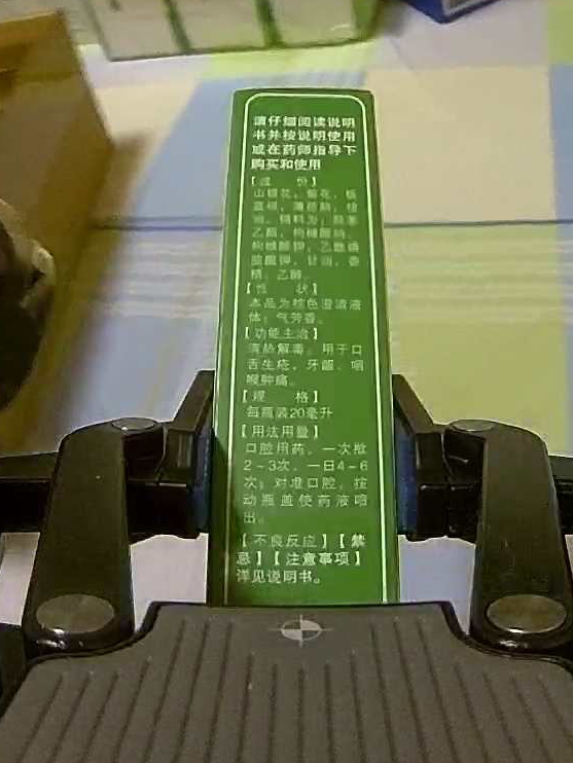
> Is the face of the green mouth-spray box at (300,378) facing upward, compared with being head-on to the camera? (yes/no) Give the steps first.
Normal (right, down, forward): [-0.01, -0.35, -0.94]
Result: Yes.
